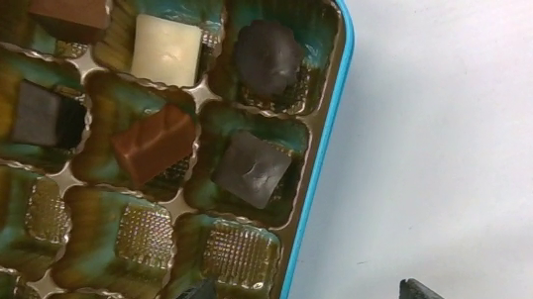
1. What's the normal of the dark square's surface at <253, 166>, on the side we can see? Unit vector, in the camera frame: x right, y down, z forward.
[0.03, -0.06, -1.00]
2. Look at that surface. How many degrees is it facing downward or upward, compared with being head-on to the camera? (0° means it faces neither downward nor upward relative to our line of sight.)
1° up
